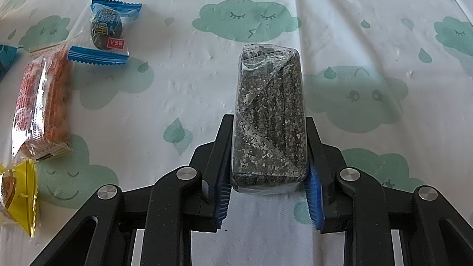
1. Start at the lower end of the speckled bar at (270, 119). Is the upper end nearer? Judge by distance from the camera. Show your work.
Ends: upper (274, 45); lower (266, 193)
Axis, lower to upper (right, down, forward): (0.11, -0.92, 0.38)
Result: Nope.
